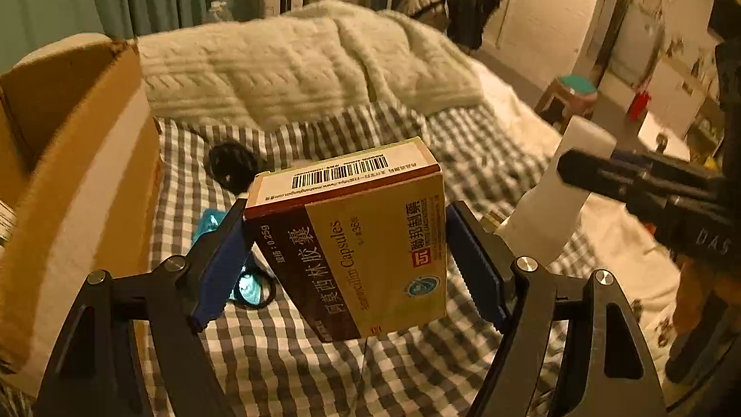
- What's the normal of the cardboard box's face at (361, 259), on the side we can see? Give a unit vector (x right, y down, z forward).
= [0.07, 0.57, -0.82]
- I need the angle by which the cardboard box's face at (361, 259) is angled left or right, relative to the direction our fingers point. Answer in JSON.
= {"direction": "none", "degrees": 0}
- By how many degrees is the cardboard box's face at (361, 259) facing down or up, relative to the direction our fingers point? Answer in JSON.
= {"direction": "down", "degrees": 3}
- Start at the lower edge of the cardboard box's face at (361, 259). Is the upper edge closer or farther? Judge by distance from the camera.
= Closer.
